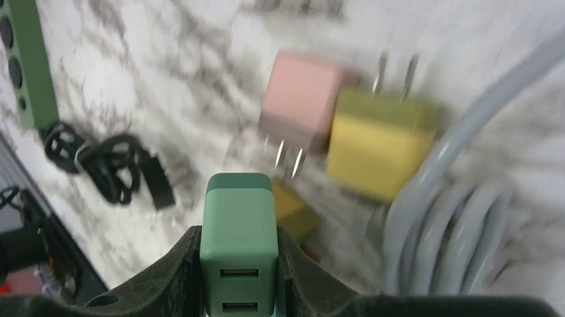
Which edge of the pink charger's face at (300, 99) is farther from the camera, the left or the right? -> Left
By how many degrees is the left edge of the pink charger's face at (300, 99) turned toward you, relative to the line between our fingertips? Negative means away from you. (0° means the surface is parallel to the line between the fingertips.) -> -38
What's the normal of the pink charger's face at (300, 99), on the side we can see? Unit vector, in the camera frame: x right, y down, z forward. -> [-0.56, 0.08, -0.83]
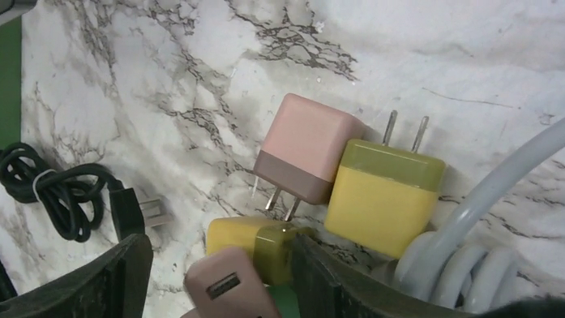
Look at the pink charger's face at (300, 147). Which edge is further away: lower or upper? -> Upper
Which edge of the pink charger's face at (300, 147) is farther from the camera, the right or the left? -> Left
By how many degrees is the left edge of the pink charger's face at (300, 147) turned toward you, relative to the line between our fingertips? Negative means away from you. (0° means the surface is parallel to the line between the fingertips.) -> -34
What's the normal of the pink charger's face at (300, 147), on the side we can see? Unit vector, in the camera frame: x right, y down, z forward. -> [-0.44, -0.12, -0.89]
